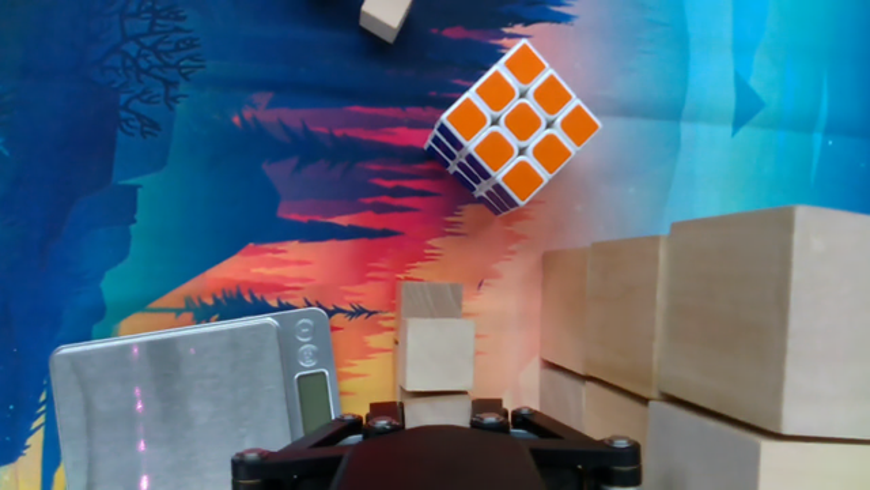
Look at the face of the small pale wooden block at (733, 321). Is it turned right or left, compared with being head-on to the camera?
left
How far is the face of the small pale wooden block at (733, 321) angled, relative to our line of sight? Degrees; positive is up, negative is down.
5
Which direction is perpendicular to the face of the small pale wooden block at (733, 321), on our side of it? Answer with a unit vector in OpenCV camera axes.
x=-0.98, y=-0.09, z=-0.18
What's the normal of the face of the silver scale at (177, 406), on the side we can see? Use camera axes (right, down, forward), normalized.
x=0.16, y=-0.06, z=-0.99
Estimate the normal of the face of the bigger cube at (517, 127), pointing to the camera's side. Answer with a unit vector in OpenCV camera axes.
x=0.15, y=-0.04, z=-0.99
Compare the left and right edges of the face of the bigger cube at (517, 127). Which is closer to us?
left
